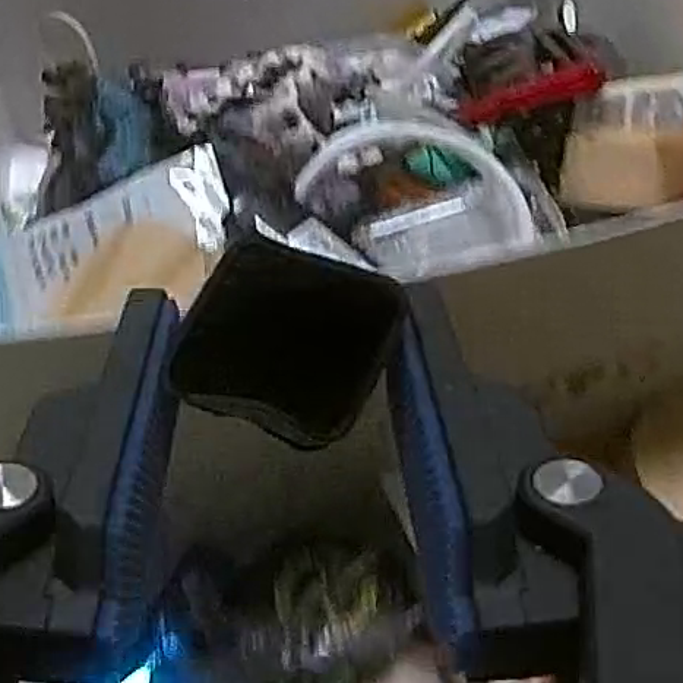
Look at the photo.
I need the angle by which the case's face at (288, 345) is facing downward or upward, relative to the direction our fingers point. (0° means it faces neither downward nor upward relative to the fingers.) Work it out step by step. Normal (right, down, forward): [0.06, 0.43, -0.90]
Fingers: [-0.08, -0.52, 0.85]
Result: 6 degrees upward
